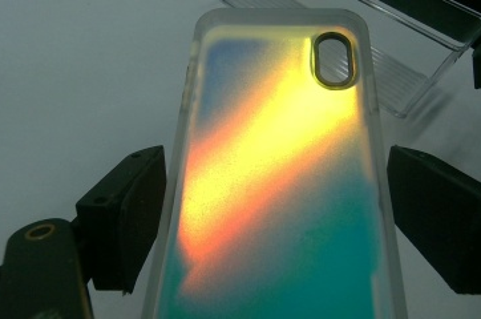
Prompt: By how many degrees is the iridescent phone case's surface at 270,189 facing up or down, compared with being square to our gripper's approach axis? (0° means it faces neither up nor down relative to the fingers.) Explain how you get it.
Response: Normal (right, down, forward): (-0.04, -0.39, -0.92)
Fingers: (0.02, -0.30, 0.95)
Result: 41 deg up.

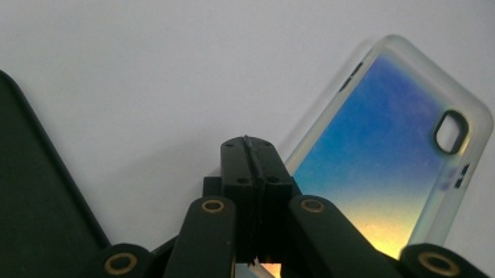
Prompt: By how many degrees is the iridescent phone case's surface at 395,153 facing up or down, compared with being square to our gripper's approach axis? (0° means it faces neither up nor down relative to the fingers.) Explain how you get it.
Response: Normal (right, down, forward): (0.35, -0.33, -0.88)
Fingers: (-0.11, -0.24, 0.97)
Result: 34 deg up.

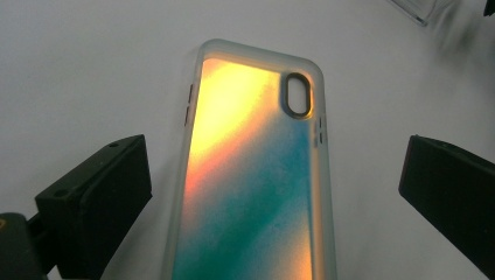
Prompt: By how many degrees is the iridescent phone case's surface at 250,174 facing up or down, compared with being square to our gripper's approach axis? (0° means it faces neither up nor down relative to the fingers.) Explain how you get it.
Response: Normal (right, down, forward): (0.27, -0.37, -0.89)
Fingers: (0.00, -0.30, 0.95)
Result: 40 deg up.

